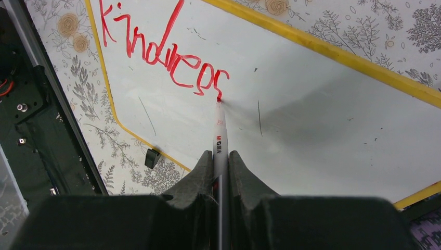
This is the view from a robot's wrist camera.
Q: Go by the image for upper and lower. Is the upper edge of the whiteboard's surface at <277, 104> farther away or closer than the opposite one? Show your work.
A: Normal (right, down, forward): [-0.48, 0.58, -0.66]
Result: Closer.
